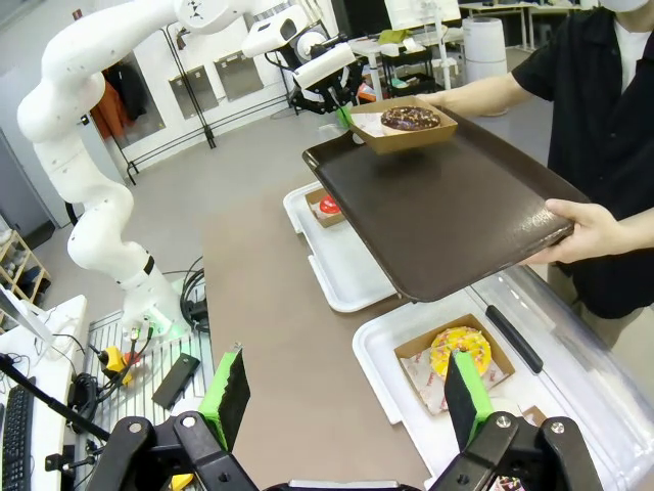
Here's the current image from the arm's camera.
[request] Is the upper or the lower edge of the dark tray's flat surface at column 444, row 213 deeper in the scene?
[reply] Upper.
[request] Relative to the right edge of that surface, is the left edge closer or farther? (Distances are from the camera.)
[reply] Farther.
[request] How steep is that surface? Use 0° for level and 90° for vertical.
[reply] 3 degrees.
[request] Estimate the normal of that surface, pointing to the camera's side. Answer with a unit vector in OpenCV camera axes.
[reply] x=-0.31, y=-0.69, z=-0.65
